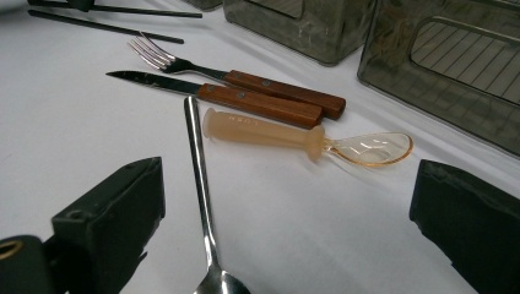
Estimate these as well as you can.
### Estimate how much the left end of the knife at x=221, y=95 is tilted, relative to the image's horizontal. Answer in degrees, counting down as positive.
-13

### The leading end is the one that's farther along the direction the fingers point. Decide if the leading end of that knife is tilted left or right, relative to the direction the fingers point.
Left.

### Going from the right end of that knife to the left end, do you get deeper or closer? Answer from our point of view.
Deeper.

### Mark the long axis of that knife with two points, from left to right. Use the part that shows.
x=107, y=69 and x=321, y=119

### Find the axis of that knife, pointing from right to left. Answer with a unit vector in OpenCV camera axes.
[-0.88, -0.27, 0.38]

